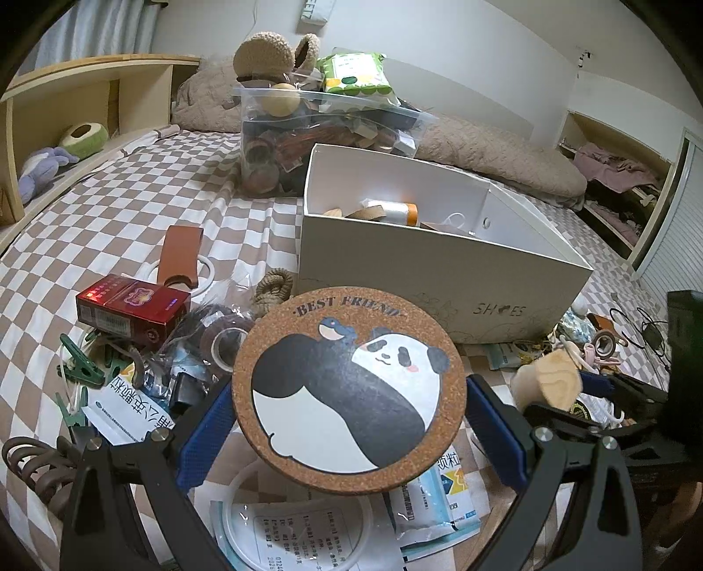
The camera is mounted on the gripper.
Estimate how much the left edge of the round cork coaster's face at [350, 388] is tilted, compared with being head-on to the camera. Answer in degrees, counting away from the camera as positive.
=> -3
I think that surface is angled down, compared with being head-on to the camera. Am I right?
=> No.
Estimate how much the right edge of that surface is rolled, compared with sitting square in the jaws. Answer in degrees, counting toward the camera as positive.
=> -2
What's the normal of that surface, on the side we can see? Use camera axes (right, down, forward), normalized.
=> (0.05, -0.71, -0.70)
